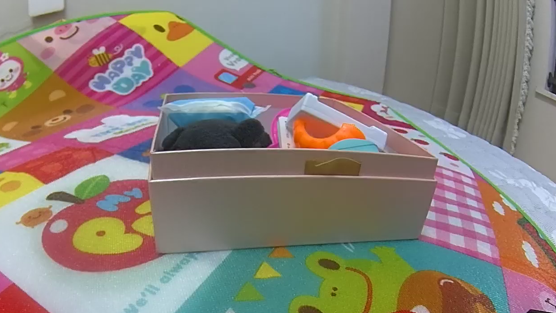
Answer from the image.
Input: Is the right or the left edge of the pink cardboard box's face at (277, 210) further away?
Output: right
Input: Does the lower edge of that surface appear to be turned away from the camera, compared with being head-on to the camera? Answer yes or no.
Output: yes
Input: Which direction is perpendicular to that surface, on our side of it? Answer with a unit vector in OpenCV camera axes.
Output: [0.26, 0.31, -0.92]
